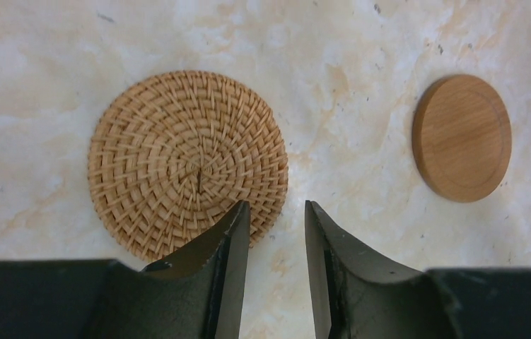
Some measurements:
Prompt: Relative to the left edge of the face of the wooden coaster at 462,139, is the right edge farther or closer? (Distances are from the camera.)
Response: farther

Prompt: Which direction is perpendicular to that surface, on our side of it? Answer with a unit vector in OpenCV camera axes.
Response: x=0.30, y=0.00, z=-0.96

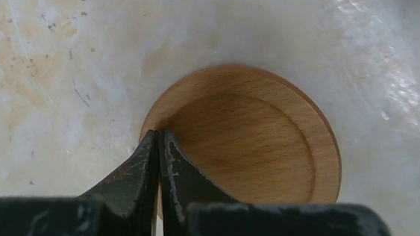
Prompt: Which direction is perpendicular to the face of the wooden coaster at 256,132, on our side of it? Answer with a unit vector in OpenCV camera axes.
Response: x=-0.20, y=0.27, z=-0.94

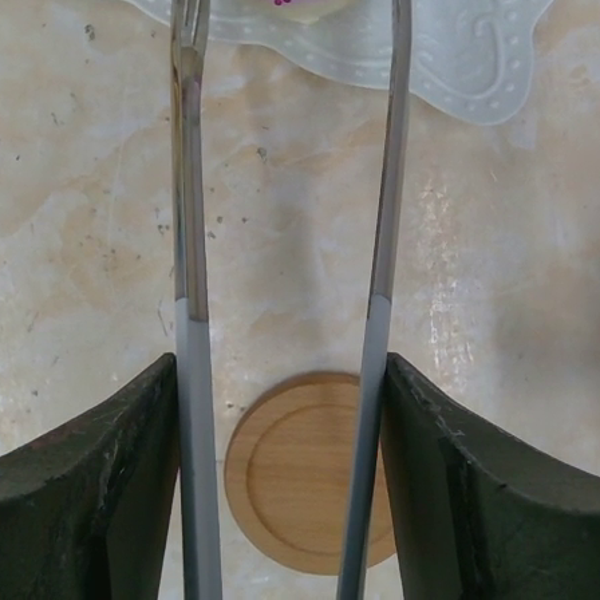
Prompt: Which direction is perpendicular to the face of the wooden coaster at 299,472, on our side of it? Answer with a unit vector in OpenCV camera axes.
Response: x=-0.02, y=0.17, z=-0.99

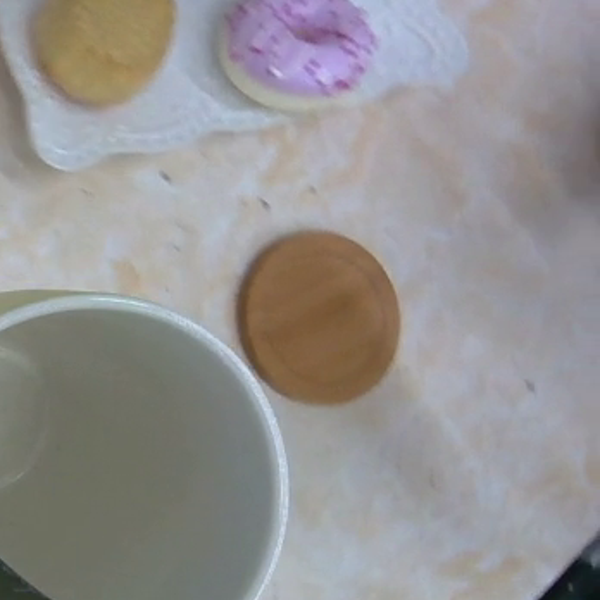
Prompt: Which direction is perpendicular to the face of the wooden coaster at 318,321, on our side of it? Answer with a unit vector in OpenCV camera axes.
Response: x=0.60, y=-0.14, z=-0.79

